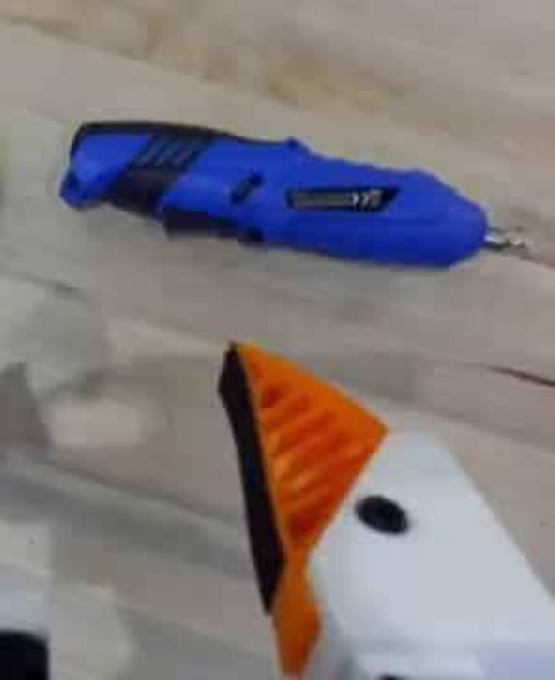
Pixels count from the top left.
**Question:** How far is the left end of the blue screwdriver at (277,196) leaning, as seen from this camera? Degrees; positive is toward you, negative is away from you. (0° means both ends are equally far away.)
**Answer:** 13

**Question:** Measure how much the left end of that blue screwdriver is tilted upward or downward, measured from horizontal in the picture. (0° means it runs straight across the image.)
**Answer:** 12 degrees upward

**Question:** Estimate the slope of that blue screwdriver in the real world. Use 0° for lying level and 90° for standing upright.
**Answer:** 1 degree

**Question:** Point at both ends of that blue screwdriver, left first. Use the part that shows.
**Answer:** (67,154) and (526,247)

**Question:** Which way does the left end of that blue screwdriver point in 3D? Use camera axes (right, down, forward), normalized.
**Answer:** [-0.94, -0.22, -0.26]

